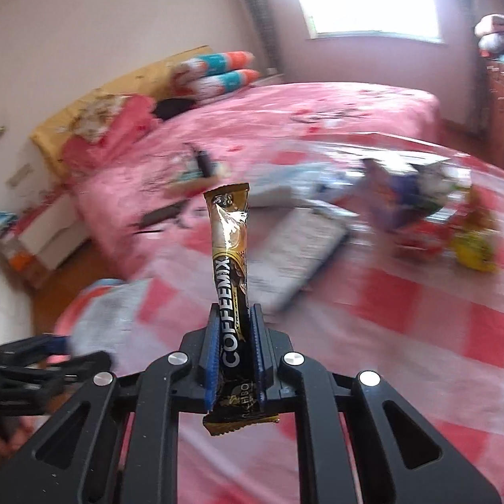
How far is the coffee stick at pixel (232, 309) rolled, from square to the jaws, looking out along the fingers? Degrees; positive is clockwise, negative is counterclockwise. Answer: -4
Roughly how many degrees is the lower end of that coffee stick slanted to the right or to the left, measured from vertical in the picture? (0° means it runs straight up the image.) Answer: 3 deg right
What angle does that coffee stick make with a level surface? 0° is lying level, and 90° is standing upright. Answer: 18 deg
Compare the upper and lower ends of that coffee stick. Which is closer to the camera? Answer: Lower
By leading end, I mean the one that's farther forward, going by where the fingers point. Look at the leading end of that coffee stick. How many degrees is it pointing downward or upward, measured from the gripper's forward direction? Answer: 48 deg up
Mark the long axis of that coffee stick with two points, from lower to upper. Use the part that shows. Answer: (239, 434) and (228, 183)
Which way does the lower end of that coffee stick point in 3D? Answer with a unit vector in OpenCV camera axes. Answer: (0.07, 0.89, -0.45)
